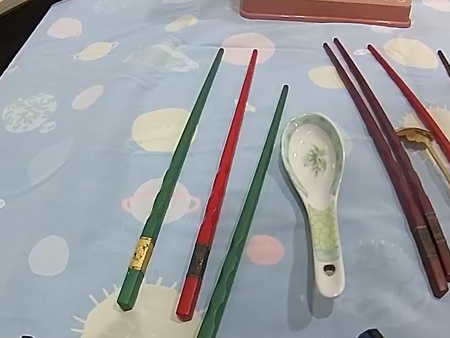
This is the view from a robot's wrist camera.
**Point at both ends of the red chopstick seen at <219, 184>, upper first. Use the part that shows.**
<255, 49> and <182, 320>

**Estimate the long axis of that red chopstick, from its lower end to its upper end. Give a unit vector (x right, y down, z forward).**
x=0.19, y=-0.72, z=0.67

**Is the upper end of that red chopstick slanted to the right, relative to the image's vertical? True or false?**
True.

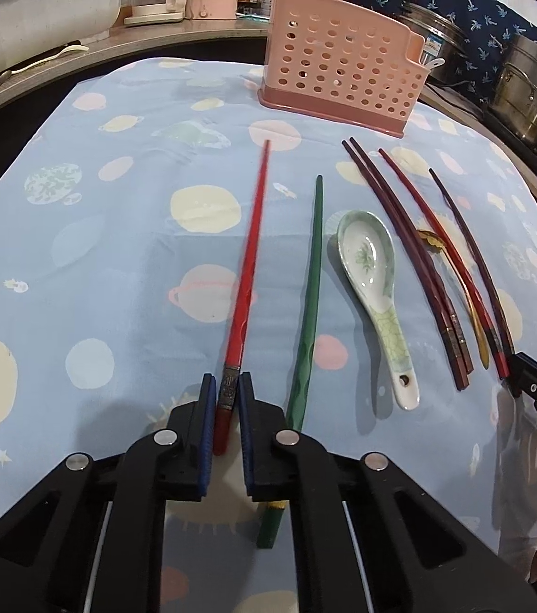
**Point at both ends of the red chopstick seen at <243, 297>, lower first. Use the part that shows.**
<216, 455> and <267, 139>

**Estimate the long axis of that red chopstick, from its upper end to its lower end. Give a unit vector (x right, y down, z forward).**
x=-0.10, y=0.87, z=-0.49

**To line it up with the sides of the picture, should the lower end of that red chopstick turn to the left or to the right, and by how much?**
Turn it 9° to the right.

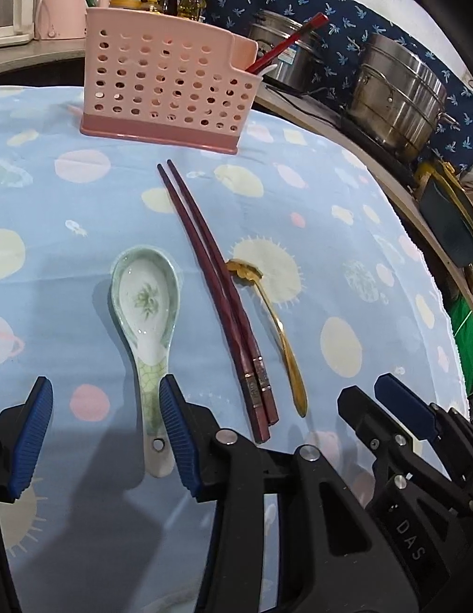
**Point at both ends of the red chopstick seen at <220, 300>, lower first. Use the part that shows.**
<264, 441> and <157, 164>

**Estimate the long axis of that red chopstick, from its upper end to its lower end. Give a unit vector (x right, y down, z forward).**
x=0.35, y=0.85, z=-0.39

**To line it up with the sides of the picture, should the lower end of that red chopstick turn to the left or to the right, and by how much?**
Turn it 21° to the left.

